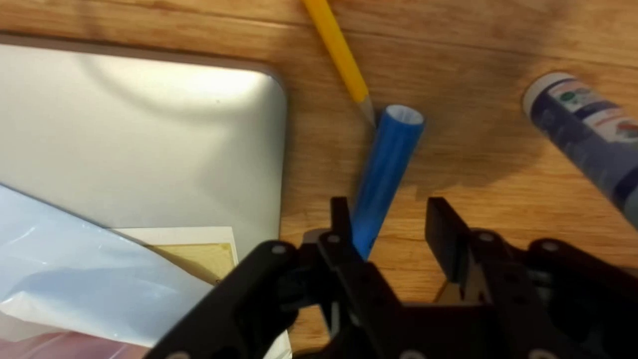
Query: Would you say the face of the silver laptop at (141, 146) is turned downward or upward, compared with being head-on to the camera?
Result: downward
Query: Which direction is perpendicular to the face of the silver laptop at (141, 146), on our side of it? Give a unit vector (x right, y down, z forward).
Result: (0.04, 0.57, -0.82)
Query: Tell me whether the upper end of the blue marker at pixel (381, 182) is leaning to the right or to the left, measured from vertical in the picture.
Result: to the right
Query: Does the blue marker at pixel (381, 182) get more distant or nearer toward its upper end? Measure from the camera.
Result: nearer
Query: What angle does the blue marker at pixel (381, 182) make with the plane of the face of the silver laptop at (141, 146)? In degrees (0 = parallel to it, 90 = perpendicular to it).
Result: 2 deg
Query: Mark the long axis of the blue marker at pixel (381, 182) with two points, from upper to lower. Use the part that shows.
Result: (408, 107) and (354, 255)
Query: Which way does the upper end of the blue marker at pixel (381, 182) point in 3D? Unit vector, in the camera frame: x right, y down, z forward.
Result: (0.19, -0.79, -0.58)
